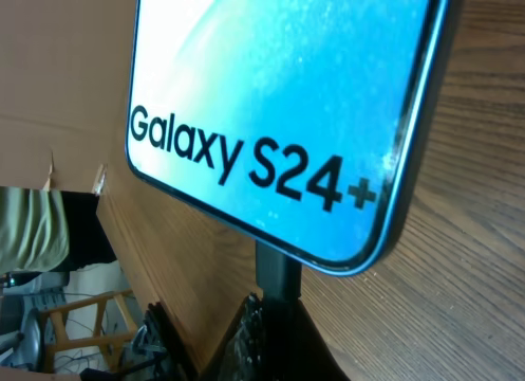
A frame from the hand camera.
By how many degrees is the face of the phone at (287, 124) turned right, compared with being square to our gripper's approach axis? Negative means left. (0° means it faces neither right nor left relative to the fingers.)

-39

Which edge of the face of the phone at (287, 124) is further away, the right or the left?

Left

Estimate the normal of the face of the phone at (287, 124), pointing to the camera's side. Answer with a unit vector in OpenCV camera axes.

(-0.66, 0.07, -0.75)

